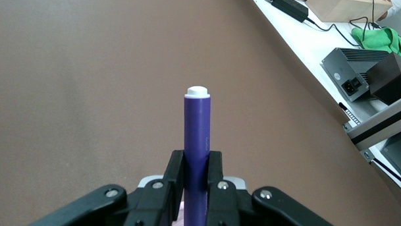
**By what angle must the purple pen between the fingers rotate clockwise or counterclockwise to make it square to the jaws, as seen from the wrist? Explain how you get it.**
Ends: upper (197,86); lower (195,225)
Axis, lower to upper (right, down, forward): [0.01, -0.98, -0.21]
Fingers: [0.05, -0.25, 0.97]
Result: turn it counterclockwise by 2 degrees

